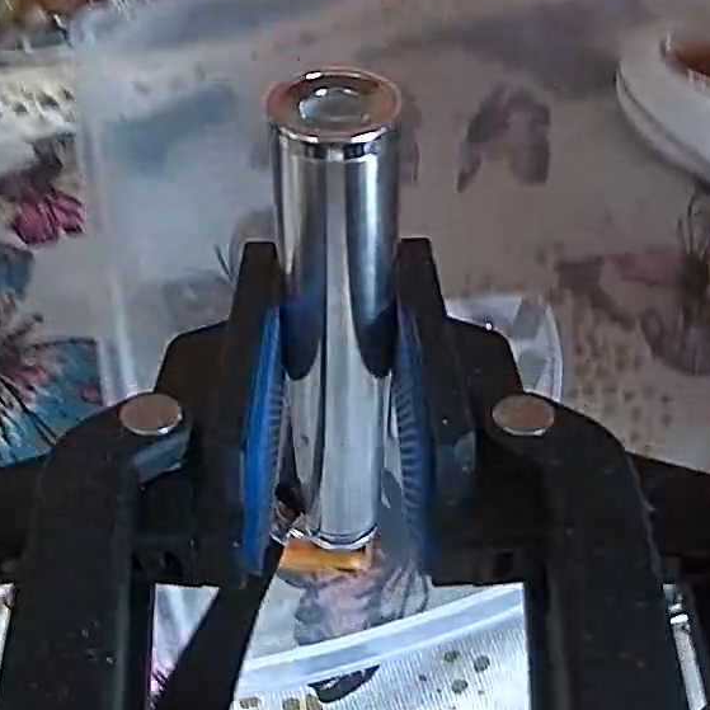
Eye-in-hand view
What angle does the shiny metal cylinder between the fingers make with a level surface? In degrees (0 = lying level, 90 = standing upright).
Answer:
68 degrees.
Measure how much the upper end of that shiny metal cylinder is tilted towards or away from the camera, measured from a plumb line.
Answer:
Away by 22 degrees.
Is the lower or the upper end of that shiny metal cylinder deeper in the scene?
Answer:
Lower.
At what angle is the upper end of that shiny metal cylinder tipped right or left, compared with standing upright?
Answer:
Right by 1 degree.
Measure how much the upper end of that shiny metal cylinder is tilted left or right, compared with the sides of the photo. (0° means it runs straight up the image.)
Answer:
0 degrees.
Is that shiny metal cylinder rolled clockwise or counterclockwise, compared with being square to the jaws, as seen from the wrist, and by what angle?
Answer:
0 degrees.
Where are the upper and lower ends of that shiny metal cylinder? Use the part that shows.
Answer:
338,69 and 336,549
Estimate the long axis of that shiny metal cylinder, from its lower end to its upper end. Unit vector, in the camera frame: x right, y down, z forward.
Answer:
x=0.02, y=-0.74, z=-0.68
